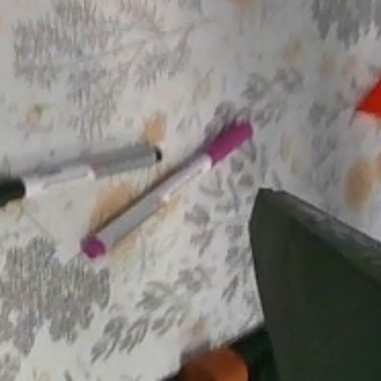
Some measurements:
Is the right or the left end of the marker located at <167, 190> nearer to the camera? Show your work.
Ends: right <249, 124>; left <85, 255>
Axis, left to right (right, down, forward): (0.61, -0.51, 0.61)
Result: Left.
